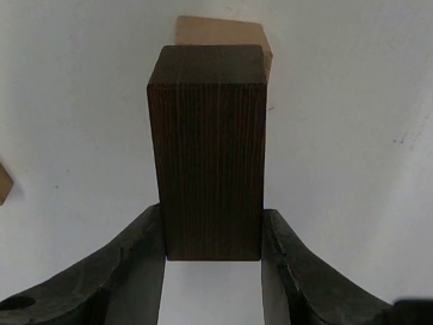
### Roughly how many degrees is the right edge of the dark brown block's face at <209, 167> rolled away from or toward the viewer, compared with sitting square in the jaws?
0 degrees

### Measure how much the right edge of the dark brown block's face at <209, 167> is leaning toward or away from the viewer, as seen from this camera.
3 degrees toward the viewer

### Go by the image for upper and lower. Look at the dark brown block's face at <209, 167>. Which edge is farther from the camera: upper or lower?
The lower edge

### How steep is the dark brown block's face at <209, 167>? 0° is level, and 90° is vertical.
4 degrees

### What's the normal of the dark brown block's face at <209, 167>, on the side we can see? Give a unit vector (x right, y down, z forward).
(-0.03, 0.53, -0.84)

